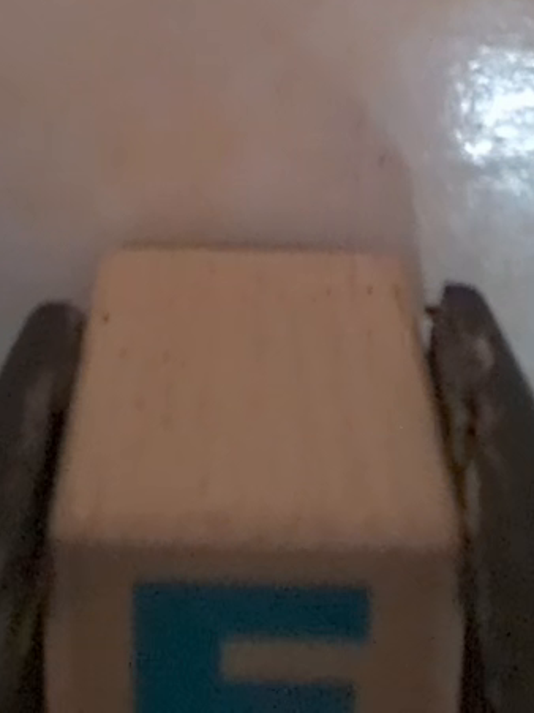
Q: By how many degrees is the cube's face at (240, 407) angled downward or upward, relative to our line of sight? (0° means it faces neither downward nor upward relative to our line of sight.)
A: Up by 53°.
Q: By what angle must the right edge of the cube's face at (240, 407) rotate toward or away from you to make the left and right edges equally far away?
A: Turn it toward me by 2°.
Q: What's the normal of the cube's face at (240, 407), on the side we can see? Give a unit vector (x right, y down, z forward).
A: (0.03, -0.82, -0.58)
